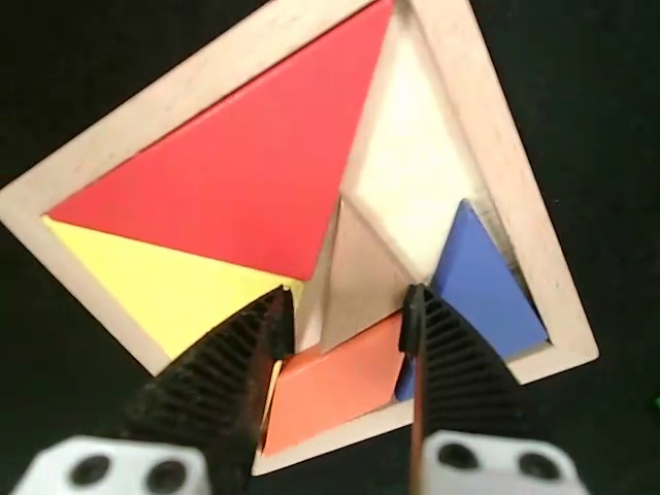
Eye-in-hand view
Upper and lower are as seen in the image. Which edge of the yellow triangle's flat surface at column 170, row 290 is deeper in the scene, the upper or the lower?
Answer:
The lower edge
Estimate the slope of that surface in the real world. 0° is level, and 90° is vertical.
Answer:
3°
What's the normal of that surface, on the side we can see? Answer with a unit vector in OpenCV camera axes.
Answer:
(0.02, 0.53, -0.85)
